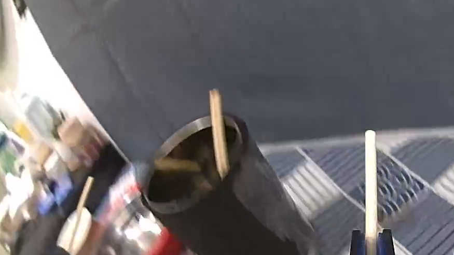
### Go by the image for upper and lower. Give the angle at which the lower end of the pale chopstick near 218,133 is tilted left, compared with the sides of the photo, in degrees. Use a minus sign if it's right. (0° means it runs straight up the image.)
-7

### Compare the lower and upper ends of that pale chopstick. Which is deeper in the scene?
Lower

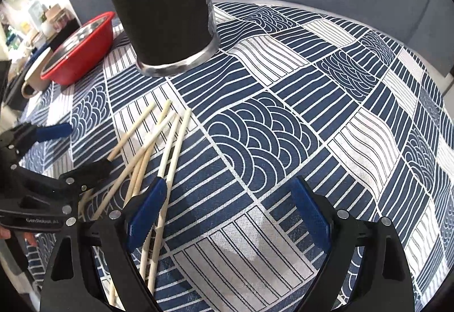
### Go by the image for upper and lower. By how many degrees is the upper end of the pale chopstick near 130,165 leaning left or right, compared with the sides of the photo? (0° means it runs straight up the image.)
Right by 36 degrees

